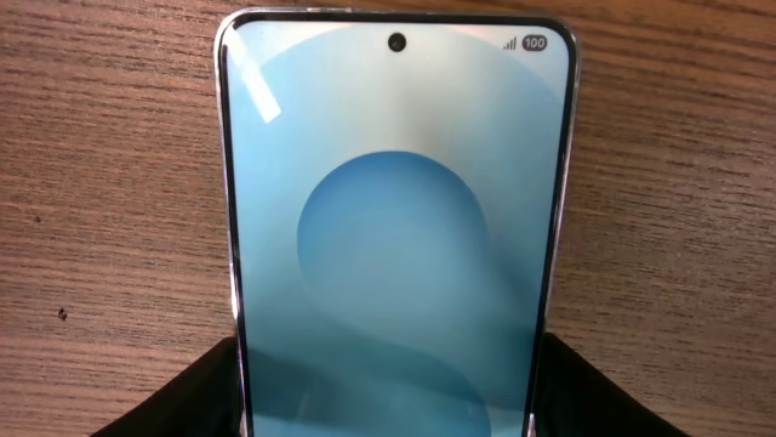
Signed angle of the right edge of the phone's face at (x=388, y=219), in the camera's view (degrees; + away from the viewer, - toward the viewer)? 2
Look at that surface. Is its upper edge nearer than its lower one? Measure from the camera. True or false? True.
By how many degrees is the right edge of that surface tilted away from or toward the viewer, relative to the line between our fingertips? 2° away from the viewer.
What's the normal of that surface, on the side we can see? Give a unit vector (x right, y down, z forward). x=0.03, y=0.21, z=-0.98
